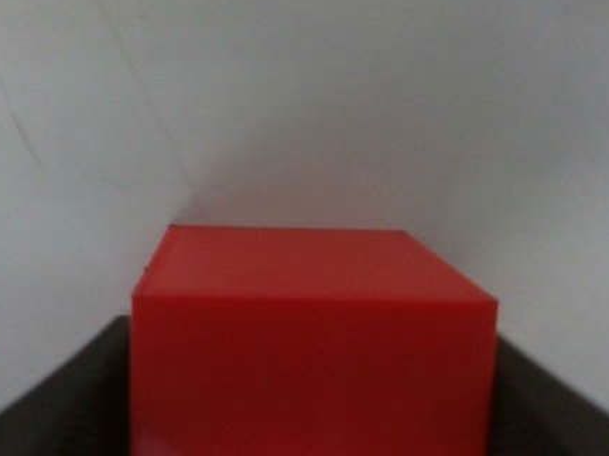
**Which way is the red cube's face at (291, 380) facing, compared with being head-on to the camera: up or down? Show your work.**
Normal (right, down, forward): (0.15, 0.19, -0.97)
Result: down

